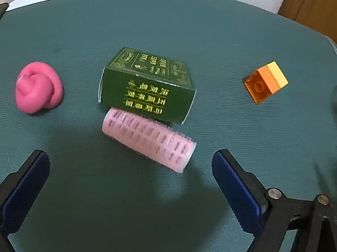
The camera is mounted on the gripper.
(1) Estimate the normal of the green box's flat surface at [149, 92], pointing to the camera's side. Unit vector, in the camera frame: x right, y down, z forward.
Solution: [-0.03, 0.59, -0.81]
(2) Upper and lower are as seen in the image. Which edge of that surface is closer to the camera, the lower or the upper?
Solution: upper
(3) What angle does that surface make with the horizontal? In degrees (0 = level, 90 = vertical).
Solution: 66 degrees
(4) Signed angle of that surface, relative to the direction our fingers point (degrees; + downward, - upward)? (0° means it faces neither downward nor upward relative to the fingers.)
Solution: 12
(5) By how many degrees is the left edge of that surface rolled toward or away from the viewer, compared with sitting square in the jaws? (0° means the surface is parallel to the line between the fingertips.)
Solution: away by 11 degrees
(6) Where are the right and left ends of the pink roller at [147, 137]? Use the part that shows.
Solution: [190, 158] and [105, 116]
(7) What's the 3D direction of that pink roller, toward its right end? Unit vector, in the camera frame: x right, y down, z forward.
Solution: [0.90, 0.43, -0.02]
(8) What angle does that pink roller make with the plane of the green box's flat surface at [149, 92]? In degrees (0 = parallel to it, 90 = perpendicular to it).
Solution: 14 degrees
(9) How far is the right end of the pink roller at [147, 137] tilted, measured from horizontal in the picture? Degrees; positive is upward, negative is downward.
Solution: -26
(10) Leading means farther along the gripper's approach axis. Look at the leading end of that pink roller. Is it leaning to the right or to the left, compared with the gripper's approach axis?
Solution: left
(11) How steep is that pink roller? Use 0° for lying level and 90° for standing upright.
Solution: 0 degrees
